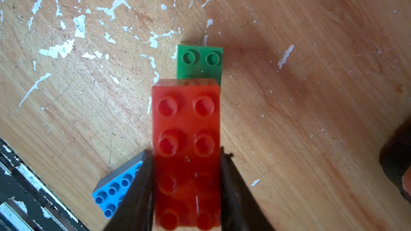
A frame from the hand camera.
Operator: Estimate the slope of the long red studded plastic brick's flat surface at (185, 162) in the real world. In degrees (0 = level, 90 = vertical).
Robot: 5 deg
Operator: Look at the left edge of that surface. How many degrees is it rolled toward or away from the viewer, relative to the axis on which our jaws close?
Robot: 1 deg toward
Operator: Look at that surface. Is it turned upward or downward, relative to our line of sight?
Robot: Down
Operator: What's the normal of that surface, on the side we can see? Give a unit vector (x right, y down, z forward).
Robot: (0.10, 0.26, -0.96)
